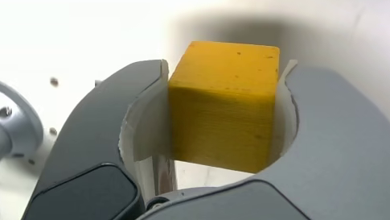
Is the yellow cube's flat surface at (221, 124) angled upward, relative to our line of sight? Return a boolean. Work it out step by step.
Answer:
Normal (right, down, forward): [-0.17, 0.53, -0.83]
Result: false
